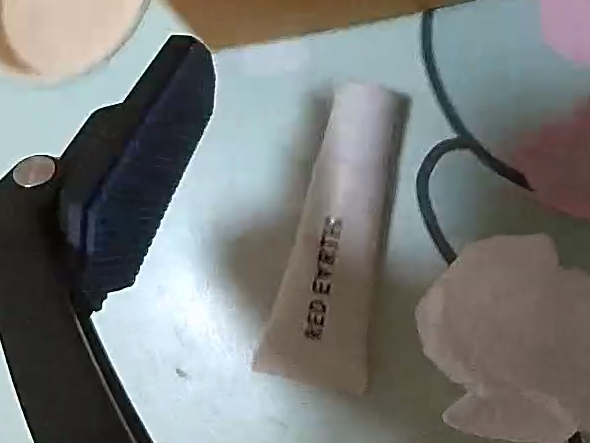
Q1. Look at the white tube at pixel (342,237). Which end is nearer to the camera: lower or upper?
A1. upper

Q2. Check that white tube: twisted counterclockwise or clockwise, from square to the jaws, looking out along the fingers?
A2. CW

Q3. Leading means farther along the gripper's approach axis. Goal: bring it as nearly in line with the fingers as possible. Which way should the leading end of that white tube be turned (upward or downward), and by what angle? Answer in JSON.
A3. {"turn": "down", "degrees": 50}

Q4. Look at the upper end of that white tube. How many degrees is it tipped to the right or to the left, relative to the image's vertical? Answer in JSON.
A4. {"direction": "right", "degrees": 14}

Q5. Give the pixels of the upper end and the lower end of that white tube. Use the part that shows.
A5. (380,85) and (303,386)

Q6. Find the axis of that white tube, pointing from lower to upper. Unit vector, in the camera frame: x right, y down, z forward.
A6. [0.25, -0.95, -0.18]

